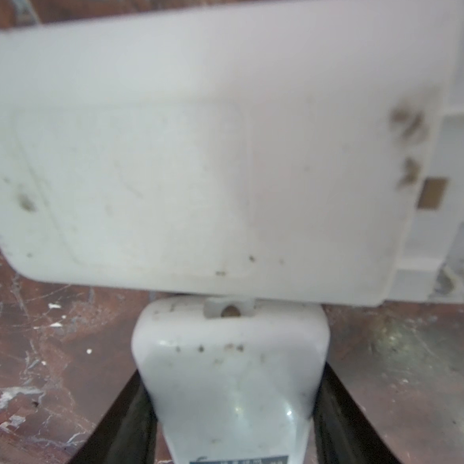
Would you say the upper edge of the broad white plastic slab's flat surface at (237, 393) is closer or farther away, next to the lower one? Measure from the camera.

Closer

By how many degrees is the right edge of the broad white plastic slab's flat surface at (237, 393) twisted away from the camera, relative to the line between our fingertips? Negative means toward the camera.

-2

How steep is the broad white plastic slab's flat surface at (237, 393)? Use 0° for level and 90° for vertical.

8 deg

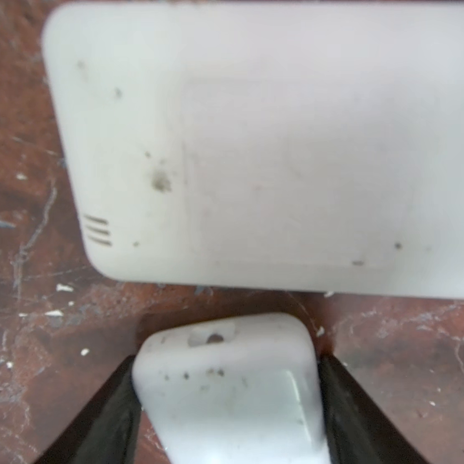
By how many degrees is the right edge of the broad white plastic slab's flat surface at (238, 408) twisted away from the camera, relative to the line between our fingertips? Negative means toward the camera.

-5

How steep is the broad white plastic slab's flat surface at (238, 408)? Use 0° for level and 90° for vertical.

5 deg

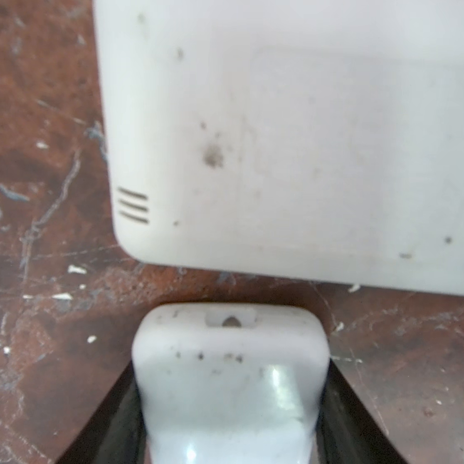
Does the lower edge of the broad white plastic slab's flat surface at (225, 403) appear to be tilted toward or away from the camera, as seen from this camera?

Away from the camera

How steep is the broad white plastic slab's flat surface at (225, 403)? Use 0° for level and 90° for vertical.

9 deg

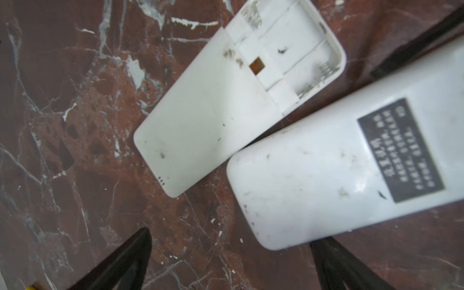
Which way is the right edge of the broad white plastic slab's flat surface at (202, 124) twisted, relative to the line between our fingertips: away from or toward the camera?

Toward the camera

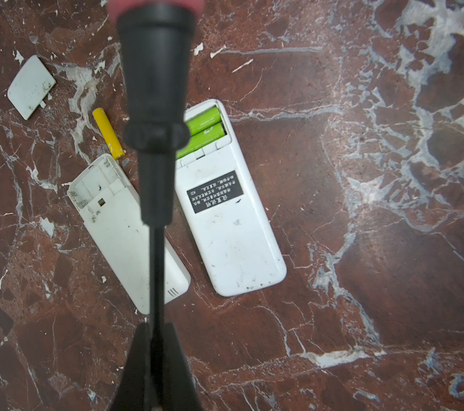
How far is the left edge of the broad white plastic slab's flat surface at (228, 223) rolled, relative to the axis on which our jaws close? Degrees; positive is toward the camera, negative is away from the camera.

-17

